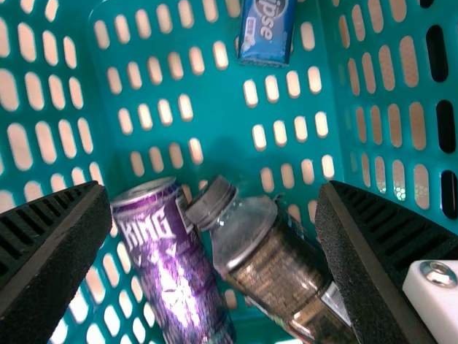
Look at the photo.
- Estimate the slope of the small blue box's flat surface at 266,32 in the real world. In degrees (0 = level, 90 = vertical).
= 2 degrees
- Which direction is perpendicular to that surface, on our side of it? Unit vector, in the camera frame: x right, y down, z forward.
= [-0.03, 0.17, -0.98]
